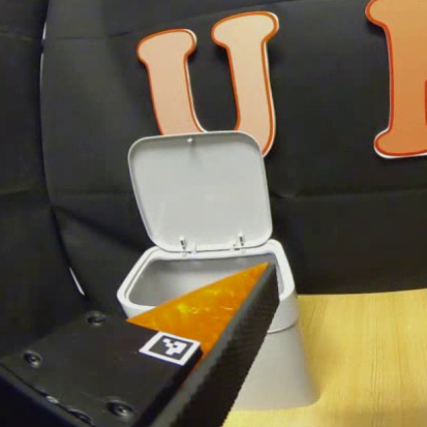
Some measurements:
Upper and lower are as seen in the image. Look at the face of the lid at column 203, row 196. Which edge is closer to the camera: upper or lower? Upper
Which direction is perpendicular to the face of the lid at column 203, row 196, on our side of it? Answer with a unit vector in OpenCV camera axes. [-0.04, 0.40, -0.92]
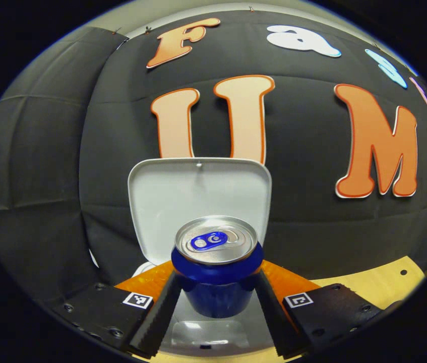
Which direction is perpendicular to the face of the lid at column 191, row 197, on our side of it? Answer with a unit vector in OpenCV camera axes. [0.10, 0.18, -0.98]
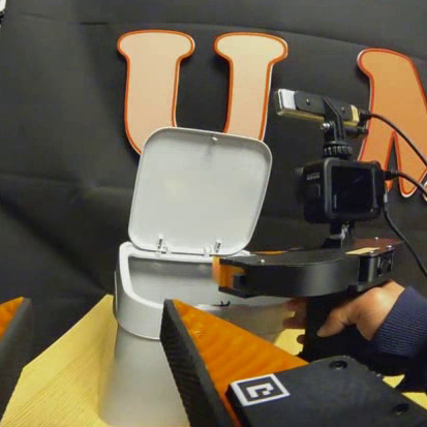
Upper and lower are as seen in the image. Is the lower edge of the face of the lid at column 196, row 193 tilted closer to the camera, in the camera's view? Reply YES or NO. NO
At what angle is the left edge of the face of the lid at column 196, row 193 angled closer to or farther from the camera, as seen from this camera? 17° closer
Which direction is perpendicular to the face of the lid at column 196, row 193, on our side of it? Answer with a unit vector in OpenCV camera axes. [0.32, 0.35, -0.88]
